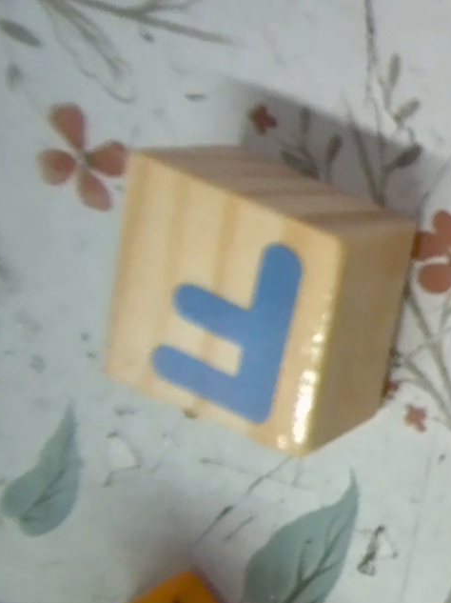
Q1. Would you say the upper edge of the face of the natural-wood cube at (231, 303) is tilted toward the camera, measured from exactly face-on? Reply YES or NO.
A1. YES

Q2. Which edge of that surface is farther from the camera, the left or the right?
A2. Left.

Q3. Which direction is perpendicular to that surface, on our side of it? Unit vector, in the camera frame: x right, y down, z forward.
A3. x=-0.73, y=0.23, z=-0.64

